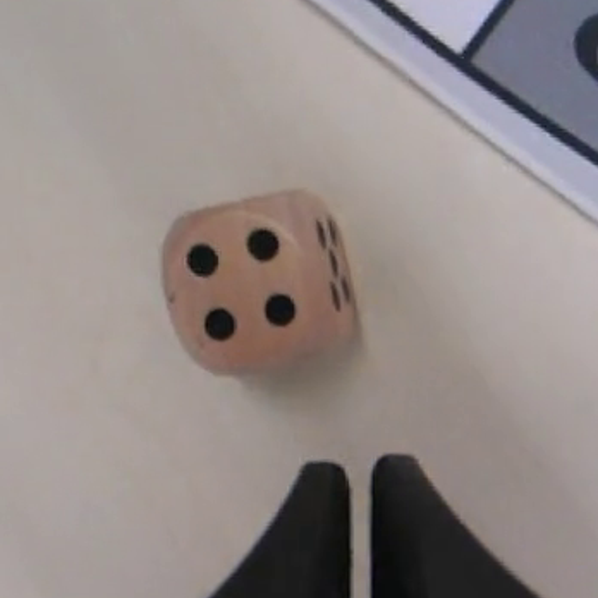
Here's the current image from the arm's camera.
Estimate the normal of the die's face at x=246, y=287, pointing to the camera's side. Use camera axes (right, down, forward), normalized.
(-0.22, 0.11, -0.97)

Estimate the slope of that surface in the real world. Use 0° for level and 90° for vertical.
1 deg.

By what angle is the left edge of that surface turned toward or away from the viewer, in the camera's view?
16 deg away.

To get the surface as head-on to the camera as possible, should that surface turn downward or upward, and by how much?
Turn it 6 deg up.

